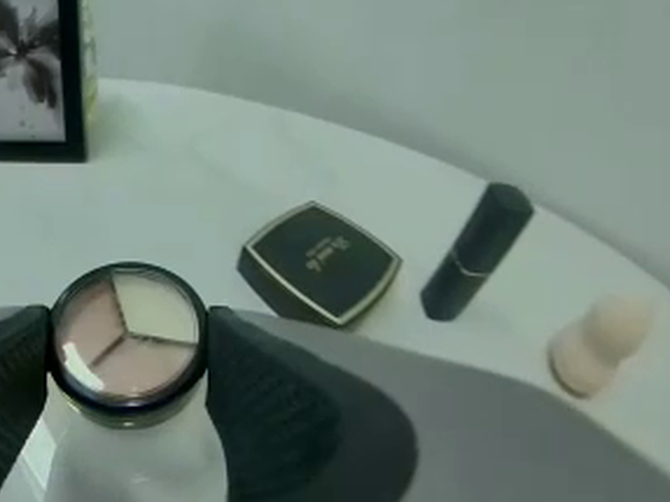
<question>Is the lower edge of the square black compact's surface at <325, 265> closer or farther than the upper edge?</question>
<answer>closer</answer>
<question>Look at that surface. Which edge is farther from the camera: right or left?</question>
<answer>right</answer>
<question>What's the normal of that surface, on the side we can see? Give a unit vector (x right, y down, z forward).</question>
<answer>x=0.28, y=-0.67, z=-0.69</answer>
